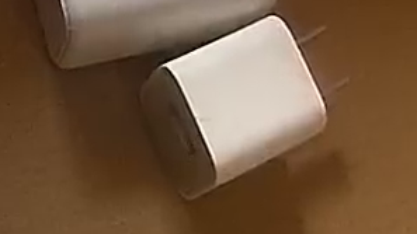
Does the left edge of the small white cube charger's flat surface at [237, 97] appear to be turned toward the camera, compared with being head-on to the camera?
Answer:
Yes.
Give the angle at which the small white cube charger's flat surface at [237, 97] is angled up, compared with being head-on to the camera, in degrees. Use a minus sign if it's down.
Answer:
15
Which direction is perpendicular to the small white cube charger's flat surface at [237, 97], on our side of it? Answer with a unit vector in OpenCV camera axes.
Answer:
[0.34, -0.22, -0.91]
